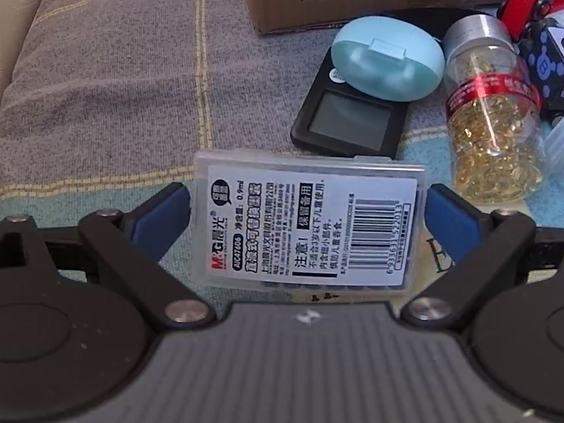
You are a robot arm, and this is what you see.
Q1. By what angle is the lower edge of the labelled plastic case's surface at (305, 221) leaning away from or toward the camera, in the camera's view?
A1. 12° away

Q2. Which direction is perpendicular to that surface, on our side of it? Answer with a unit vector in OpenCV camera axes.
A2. (-0.06, 0.19, -0.98)

